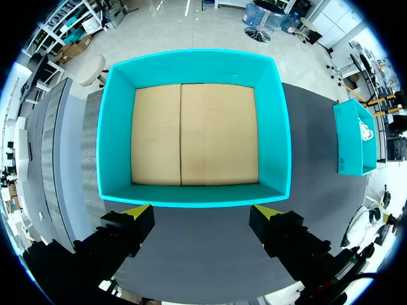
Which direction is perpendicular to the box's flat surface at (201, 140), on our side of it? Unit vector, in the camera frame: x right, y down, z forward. (0.02, -0.03, -1.00)
